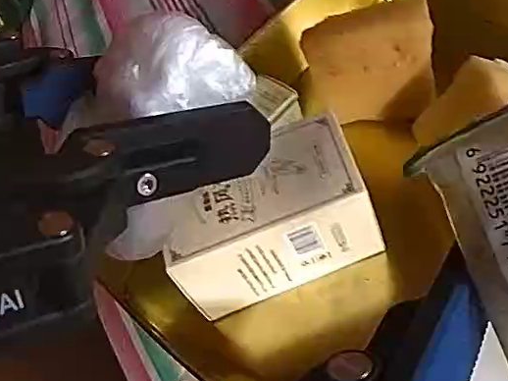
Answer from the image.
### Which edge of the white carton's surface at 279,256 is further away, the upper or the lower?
the lower edge

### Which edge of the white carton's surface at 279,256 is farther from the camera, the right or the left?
the right edge

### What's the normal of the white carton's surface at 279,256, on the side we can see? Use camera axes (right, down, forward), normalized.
x=0.19, y=0.75, z=-0.64

